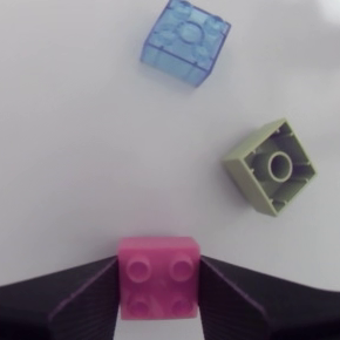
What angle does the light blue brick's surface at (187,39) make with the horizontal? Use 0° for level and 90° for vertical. 1 degree
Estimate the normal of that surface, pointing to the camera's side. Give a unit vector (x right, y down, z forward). x=0.19, y=0.00, z=-0.98
